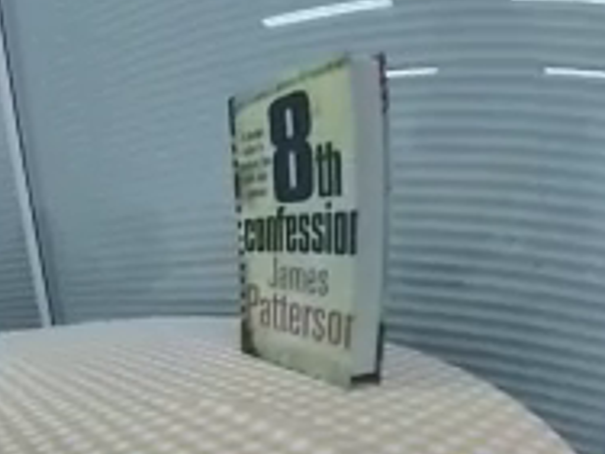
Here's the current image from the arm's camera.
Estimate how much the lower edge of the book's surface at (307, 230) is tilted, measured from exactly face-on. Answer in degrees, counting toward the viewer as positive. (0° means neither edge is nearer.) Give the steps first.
Normal (right, down, forward): [-0.78, 0.01, -0.62]
Result: -1
